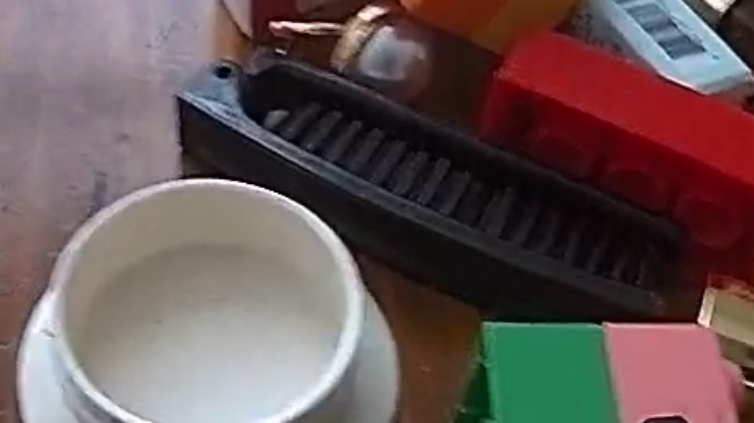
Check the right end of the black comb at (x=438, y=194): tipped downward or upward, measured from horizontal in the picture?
Downward.
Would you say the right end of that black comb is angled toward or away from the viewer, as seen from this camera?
Toward the viewer.
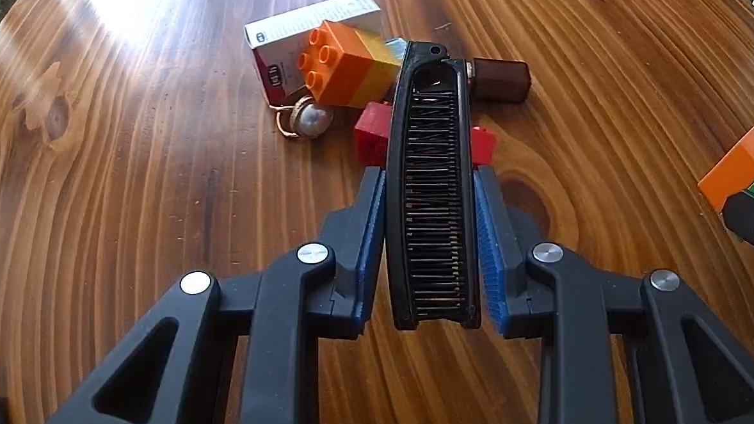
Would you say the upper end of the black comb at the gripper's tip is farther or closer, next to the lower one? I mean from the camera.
Farther.
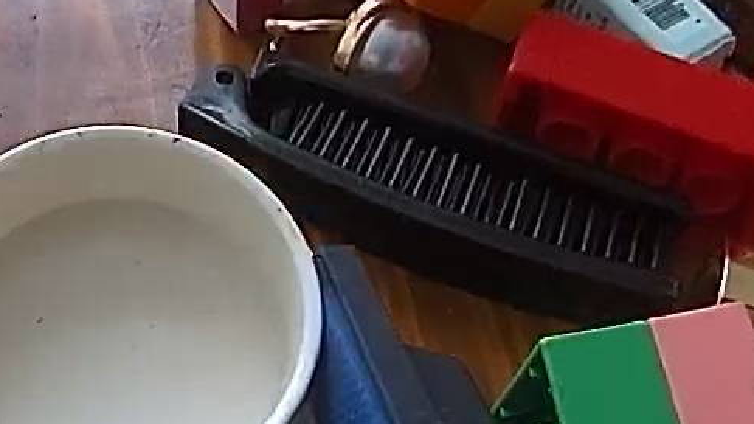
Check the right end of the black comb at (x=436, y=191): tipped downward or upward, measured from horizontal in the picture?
Downward.
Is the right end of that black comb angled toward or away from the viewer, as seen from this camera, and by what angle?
4° toward the viewer.
